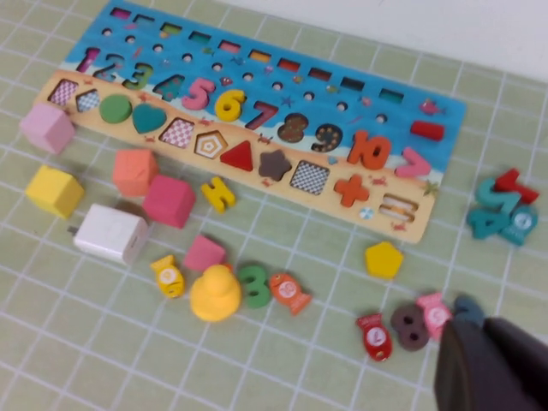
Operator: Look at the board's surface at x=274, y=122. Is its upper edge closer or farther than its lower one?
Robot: Farther
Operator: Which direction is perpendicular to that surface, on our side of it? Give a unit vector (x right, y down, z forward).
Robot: x=0.01, y=-0.45, z=-0.89
